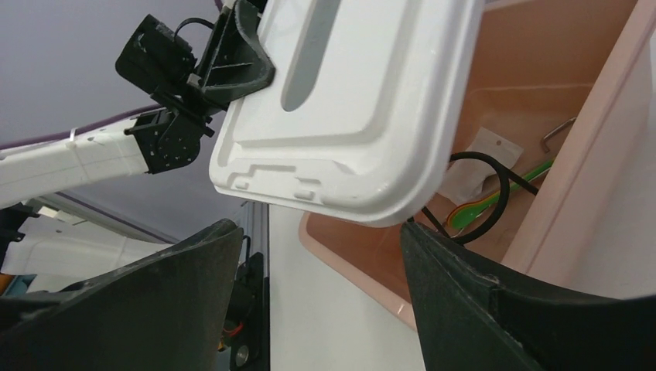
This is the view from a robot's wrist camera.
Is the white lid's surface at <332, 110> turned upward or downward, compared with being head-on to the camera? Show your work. Normal (right, down, forward): x=-0.71, y=-0.29, z=-0.65
Result: Up
